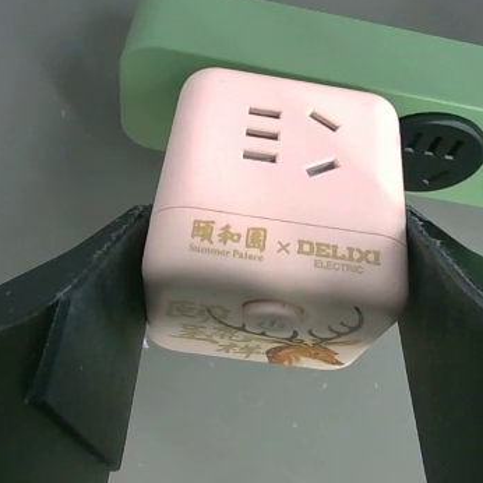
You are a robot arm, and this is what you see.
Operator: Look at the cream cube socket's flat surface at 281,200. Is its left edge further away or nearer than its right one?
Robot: nearer
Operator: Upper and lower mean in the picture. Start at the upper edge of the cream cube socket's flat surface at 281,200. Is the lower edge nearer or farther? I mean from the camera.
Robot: nearer
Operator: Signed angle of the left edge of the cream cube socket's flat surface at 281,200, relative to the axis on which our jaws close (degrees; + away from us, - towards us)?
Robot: -11
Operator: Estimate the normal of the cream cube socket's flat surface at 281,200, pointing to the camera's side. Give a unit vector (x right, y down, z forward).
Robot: [0.12, -0.37, -0.92]
